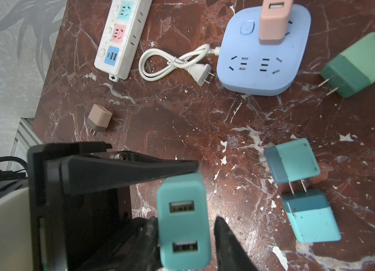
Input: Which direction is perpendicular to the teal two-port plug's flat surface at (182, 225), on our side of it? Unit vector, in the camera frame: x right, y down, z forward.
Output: (0.00, -0.08, -1.00)
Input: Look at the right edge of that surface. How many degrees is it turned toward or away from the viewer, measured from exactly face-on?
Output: toward the viewer by 2°
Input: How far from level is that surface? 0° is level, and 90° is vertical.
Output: 24°
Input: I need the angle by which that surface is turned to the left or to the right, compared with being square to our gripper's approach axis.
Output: to the left by 2°
